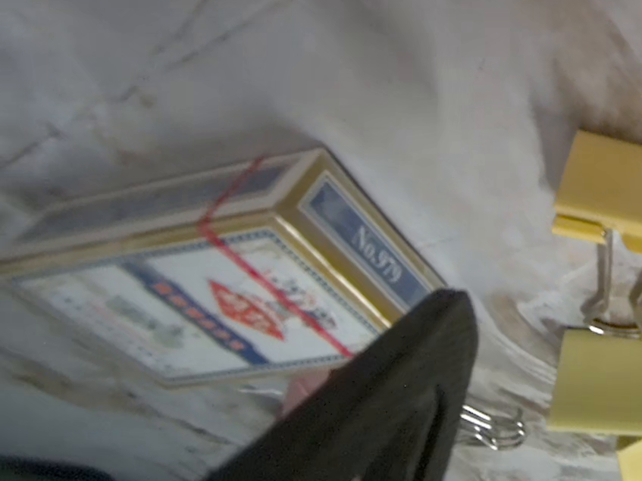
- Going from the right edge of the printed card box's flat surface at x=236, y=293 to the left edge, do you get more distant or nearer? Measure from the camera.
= More distant.
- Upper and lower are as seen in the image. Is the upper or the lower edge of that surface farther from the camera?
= The lower edge.
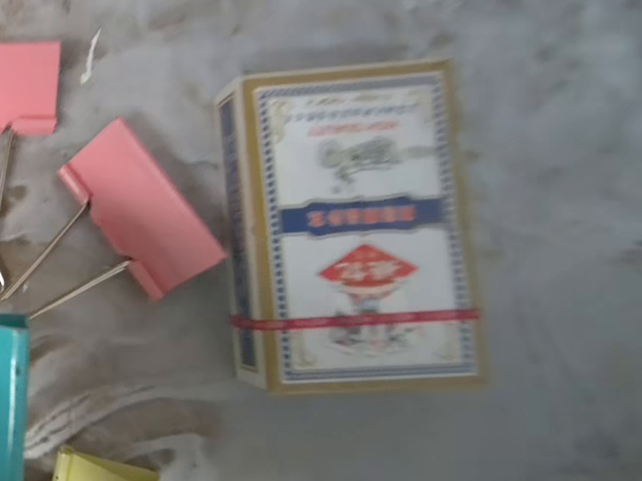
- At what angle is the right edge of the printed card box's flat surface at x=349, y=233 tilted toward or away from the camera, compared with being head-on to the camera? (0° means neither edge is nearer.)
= Away from the camera by 34°.
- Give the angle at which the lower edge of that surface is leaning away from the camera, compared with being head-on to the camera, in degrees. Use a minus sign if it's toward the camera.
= -7
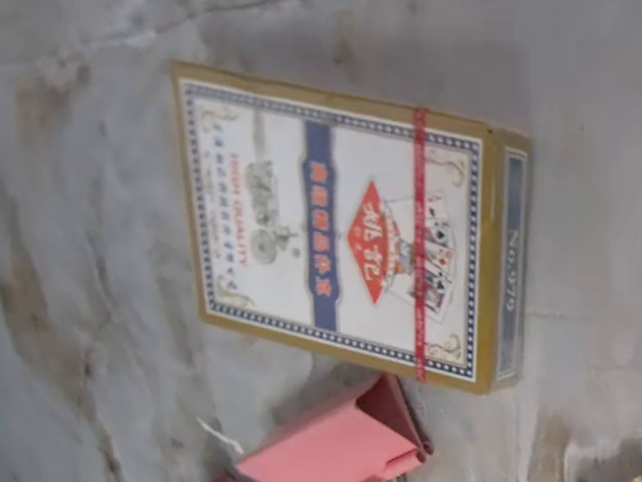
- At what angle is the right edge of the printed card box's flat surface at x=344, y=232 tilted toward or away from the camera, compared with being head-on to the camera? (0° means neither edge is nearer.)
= Toward the camera by 41°.
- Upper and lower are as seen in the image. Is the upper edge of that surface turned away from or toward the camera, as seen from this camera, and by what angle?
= Toward the camera by 3°.
